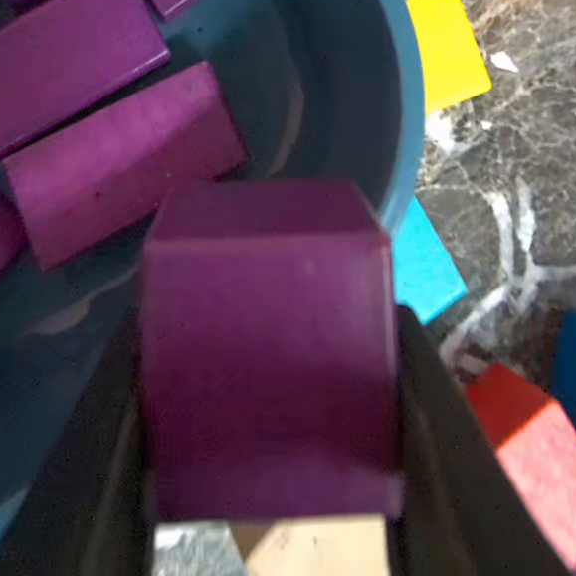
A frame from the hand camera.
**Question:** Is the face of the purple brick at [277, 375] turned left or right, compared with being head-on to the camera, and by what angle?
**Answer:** Right by 2 deg

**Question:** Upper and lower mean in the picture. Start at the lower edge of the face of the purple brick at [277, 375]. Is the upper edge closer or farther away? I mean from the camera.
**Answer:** Closer

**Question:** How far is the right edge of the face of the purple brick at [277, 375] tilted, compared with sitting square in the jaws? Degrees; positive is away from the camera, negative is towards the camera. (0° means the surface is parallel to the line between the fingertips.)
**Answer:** 1

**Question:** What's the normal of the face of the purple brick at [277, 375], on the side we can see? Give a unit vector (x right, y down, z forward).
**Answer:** (0.05, 0.39, -0.92)

